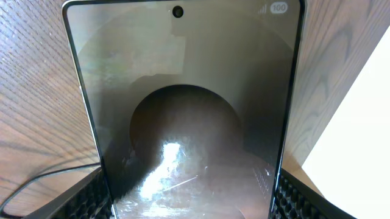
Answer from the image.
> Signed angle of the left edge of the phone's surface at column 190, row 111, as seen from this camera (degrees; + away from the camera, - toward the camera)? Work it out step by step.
Normal (right, down, forward): x=-0.08, y=0.37, z=-0.92
Result: 6
